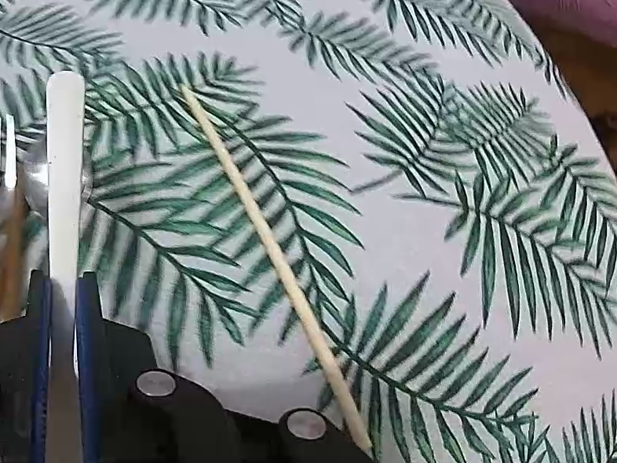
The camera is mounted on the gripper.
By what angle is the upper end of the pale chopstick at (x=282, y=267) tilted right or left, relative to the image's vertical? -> 26 degrees left
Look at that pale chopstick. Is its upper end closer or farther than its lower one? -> Farther
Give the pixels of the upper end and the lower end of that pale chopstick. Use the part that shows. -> (x=181, y=85) and (x=365, y=454)
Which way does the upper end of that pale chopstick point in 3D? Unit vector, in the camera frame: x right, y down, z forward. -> x=-0.47, y=-0.78, z=0.41
